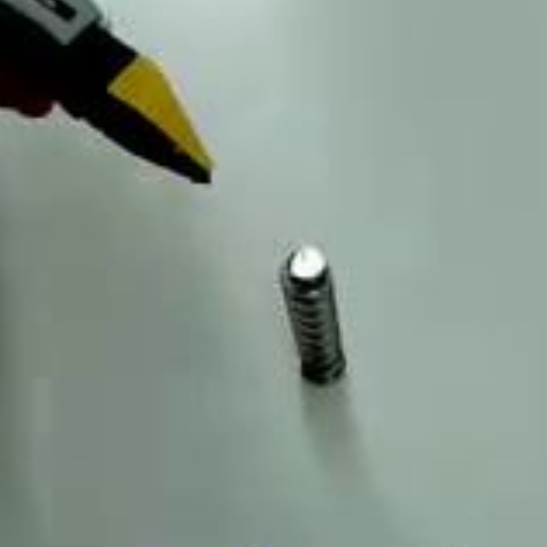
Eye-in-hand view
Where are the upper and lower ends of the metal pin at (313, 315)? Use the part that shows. (301, 247) and (326, 383)
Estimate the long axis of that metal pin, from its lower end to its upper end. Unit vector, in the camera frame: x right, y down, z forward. [-0.15, -0.68, -0.72]
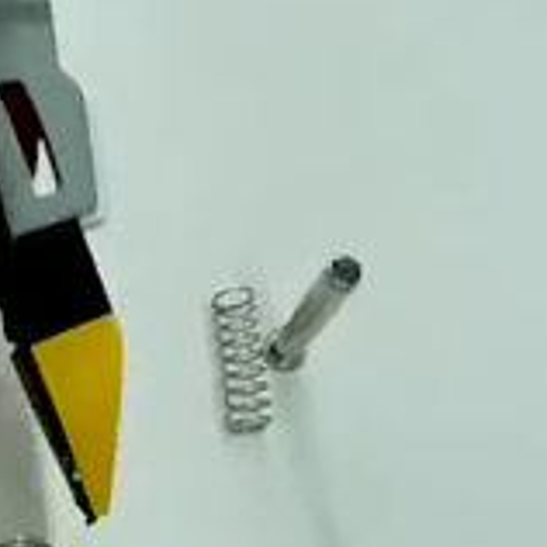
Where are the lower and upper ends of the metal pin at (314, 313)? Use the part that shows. (274, 366) and (353, 259)
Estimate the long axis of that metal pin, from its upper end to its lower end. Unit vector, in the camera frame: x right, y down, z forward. [-0.31, 0.52, 0.80]
